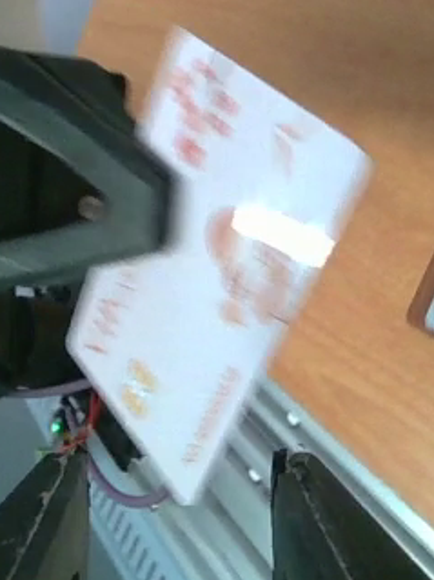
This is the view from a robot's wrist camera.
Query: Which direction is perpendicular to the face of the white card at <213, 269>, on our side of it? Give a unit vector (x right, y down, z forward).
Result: [-0.72, 0.07, -0.69]
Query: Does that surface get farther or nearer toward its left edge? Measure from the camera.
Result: farther
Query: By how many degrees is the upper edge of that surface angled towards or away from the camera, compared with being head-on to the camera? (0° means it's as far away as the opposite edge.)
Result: 5° towards the camera
